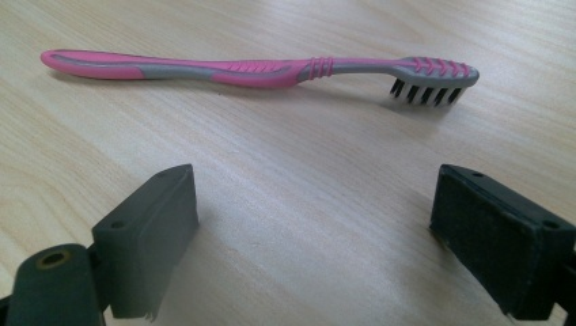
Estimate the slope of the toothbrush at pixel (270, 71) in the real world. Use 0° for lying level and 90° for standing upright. 4 deg
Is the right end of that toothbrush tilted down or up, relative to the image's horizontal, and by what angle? 2 deg down
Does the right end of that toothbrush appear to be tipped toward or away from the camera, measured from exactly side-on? toward the camera
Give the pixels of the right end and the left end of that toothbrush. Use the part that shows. (479, 77) and (42, 65)
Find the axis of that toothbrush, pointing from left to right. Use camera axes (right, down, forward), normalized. (0.99, 0.07, -0.12)
